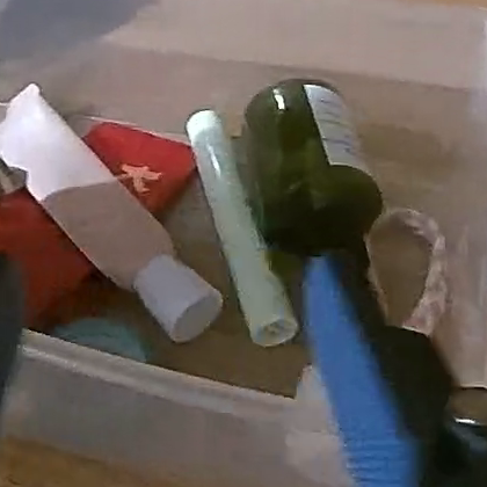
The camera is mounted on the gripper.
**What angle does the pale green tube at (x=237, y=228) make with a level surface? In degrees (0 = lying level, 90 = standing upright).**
4°

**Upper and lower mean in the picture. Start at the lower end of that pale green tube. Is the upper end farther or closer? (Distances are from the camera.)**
farther

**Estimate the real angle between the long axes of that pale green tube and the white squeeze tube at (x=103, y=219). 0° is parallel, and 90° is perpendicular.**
23°

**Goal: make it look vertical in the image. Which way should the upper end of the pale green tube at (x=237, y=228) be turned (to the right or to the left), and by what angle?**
turn it right by 19°

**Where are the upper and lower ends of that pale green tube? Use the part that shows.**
(x=197, y=111) and (x=277, y=345)

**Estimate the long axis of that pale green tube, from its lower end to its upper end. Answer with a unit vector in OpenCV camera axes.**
(-0.27, -0.77, 0.57)

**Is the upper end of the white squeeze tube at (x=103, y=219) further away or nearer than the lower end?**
further away

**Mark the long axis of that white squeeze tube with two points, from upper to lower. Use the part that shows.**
(x=6, y=105) and (x=203, y=330)

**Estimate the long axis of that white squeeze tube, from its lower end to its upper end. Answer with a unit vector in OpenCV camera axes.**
(-0.62, -0.57, 0.54)

